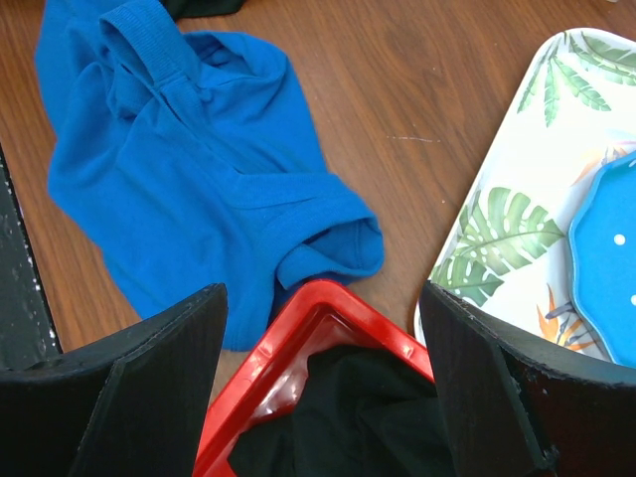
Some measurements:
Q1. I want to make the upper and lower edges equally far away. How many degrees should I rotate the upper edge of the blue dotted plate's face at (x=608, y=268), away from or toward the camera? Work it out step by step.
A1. Normal (right, down, forward): x=-0.01, y=-0.18, z=-0.98
Result: Turn it toward the camera by 8°

